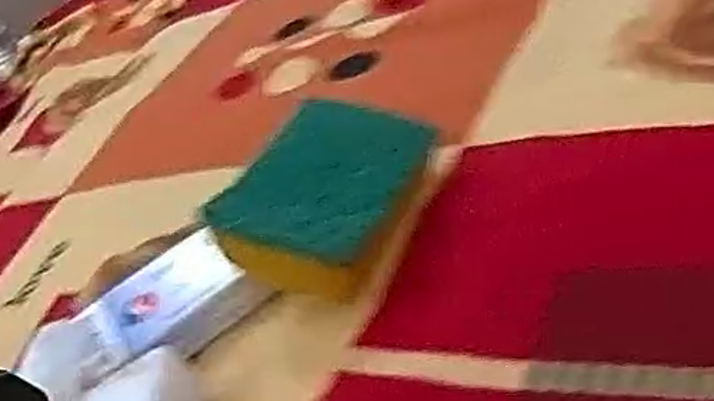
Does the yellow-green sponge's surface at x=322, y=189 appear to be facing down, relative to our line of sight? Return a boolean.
False
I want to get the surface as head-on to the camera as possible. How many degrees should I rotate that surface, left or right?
Turn it 2° right
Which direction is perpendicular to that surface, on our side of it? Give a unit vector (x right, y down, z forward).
x=0.01, y=-0.77, z=-0.64
